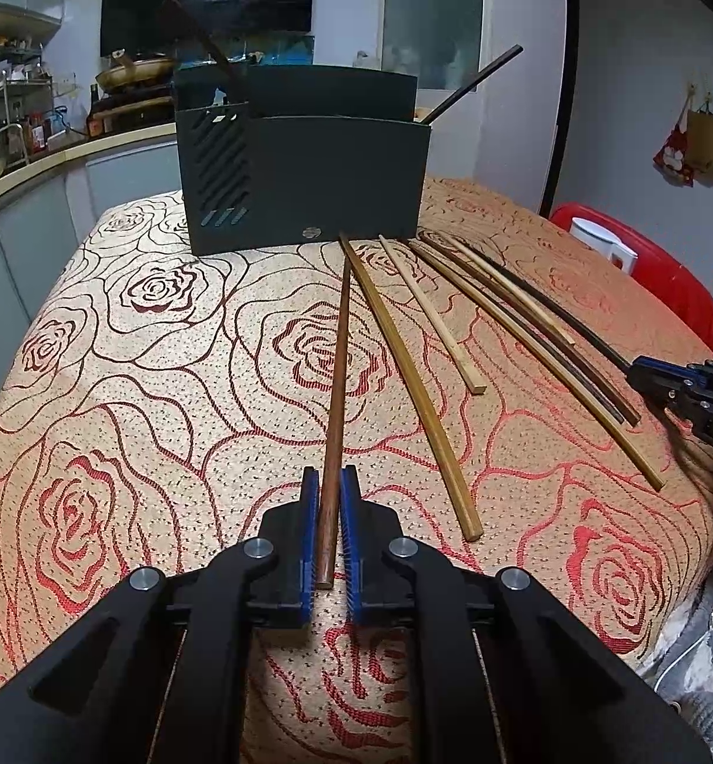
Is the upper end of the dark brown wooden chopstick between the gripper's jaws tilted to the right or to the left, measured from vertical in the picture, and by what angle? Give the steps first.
Ends: upper <347, 257>; lower <322, 589>
Result: 4 degrees right
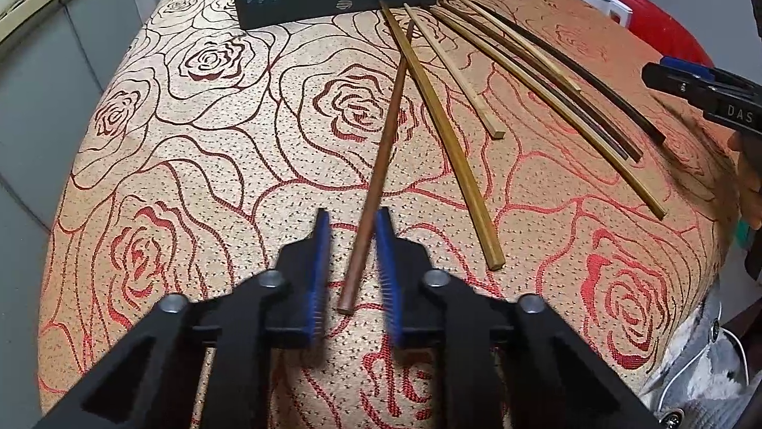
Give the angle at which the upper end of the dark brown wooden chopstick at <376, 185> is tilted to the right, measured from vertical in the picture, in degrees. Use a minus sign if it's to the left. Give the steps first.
Ends: upper <404, 55>; lower <343, 314>
Result: 13
